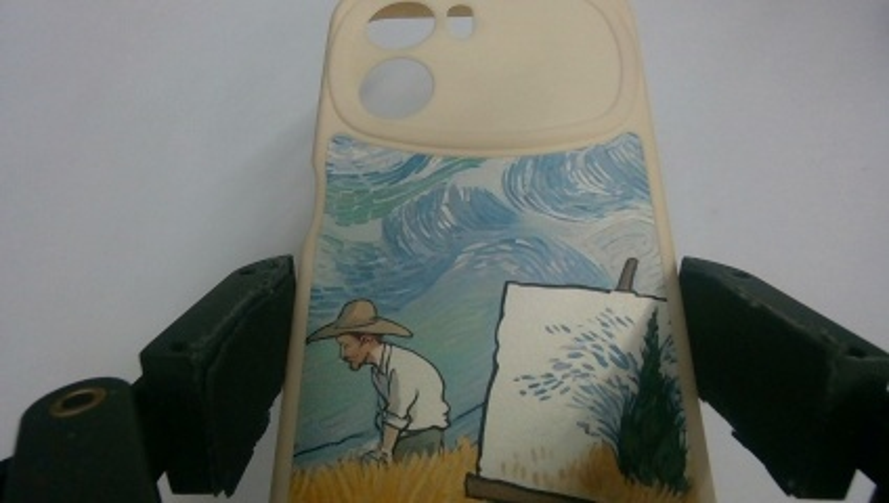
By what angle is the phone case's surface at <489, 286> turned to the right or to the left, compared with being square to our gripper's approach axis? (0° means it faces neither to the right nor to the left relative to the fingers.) 1° to the left.
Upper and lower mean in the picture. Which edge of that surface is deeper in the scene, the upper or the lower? The upper edge.
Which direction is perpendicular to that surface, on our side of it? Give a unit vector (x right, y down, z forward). x=-0.02, y=-0.34, z=-0.94
